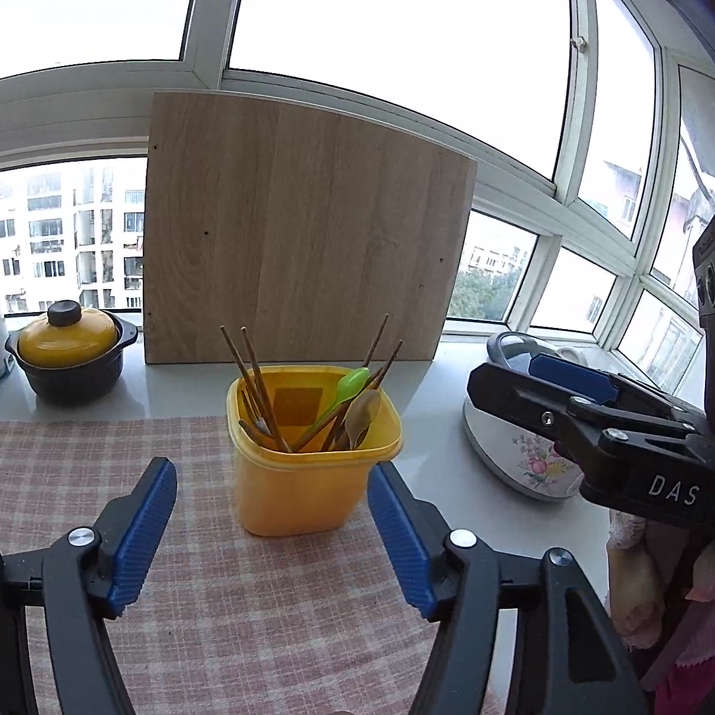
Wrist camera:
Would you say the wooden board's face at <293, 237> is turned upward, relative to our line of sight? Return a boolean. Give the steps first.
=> Normal (right, down, forward): x=0.44, y=0.45, z=-0.78
Result: False
